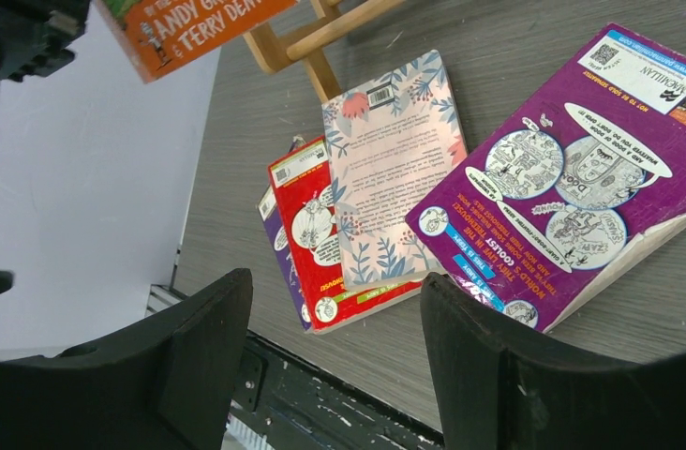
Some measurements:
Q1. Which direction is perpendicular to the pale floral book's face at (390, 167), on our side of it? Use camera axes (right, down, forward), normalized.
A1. x=-0.45, y=-0.25, z=-0.86

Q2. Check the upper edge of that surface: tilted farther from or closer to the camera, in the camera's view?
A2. Farther from the camera.

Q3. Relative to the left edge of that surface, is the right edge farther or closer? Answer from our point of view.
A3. Closer.

